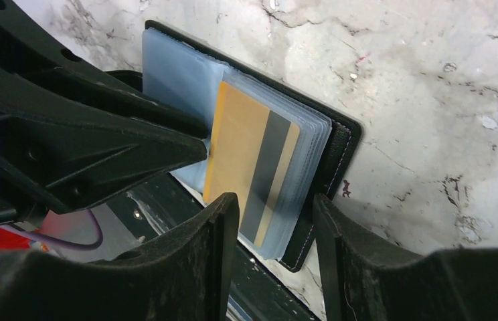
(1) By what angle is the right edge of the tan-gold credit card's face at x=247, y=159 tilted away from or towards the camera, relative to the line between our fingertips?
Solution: towards the camera by 36 degrees
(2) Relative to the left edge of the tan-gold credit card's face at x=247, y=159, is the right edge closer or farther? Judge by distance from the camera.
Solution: closer
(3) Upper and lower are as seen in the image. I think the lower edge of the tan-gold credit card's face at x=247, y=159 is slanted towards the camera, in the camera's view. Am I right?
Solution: no
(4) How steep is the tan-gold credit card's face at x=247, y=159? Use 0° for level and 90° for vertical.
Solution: 1 degree
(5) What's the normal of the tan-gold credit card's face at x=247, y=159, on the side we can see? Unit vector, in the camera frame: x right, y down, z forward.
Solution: [-0.68, 0.29, -0.67]
